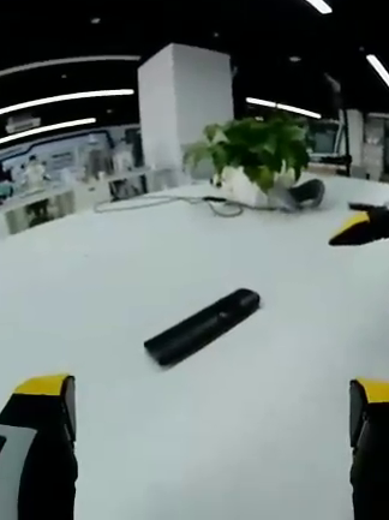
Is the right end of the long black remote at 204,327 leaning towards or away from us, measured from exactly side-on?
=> Away from us
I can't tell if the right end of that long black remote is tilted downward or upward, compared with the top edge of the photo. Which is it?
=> Upward
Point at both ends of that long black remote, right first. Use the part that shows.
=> 257,293 and 151,358
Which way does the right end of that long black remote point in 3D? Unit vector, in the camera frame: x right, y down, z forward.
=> [0.78, -0.34, 0.52]
